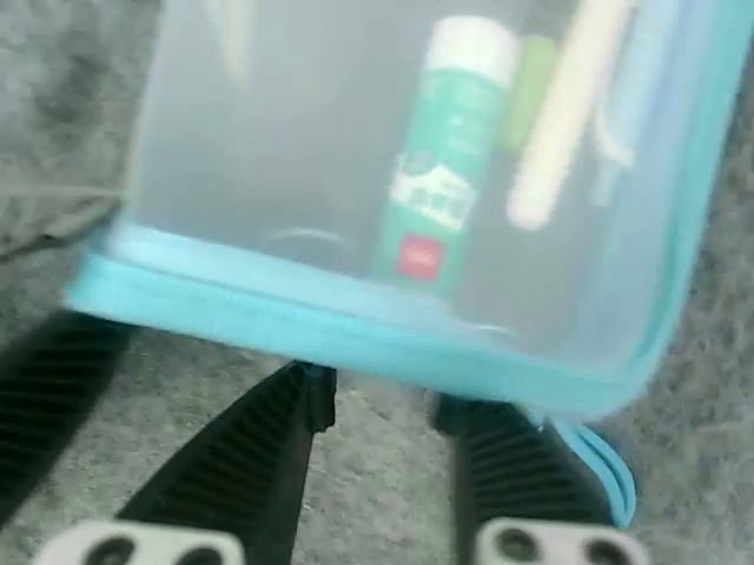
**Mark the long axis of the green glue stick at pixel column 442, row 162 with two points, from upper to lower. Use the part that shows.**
column 486, row 18 and column 405, row 288

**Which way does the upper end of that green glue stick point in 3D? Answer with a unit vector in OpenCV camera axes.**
(0.26, -0.92, -0.28)

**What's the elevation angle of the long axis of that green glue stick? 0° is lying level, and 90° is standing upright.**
3°

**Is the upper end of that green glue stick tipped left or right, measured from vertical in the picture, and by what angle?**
right by 17°

